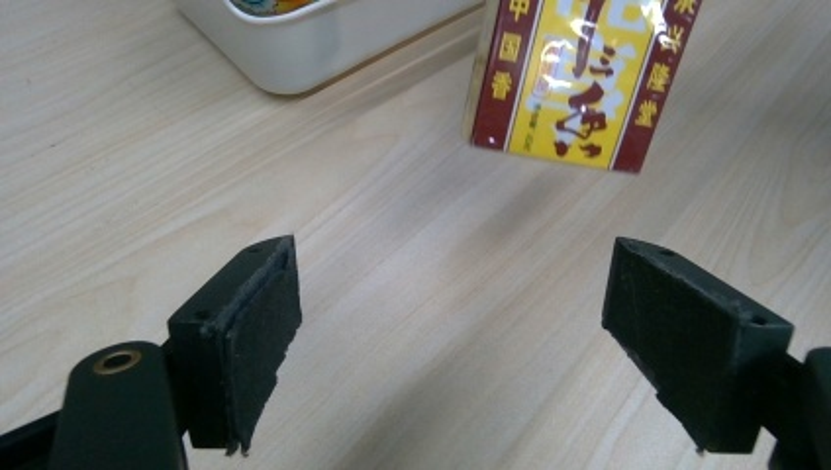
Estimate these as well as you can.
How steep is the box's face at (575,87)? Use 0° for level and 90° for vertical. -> 47 deg
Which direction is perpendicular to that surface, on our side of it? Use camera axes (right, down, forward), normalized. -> [-0.02, 0.29, -0.96]
